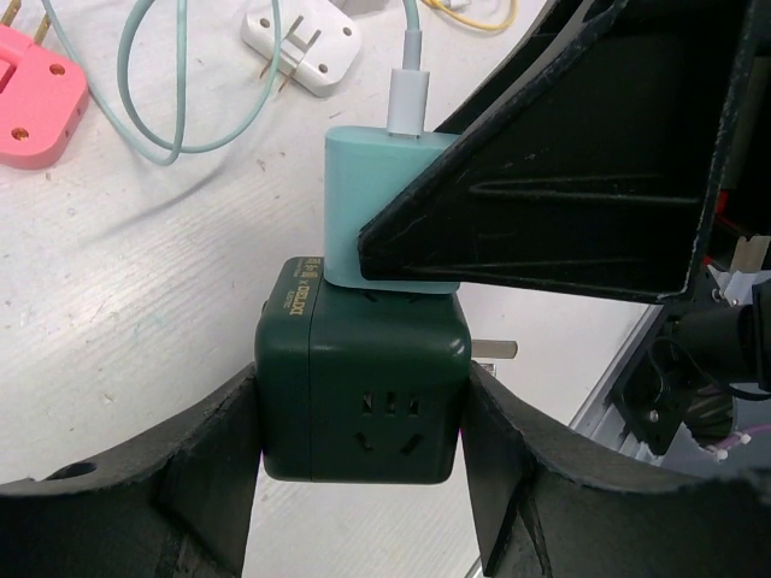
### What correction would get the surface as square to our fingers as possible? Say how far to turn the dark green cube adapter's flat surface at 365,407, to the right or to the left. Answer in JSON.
{"turn": "none", "degrees": 0}

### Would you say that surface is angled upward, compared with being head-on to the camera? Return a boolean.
False

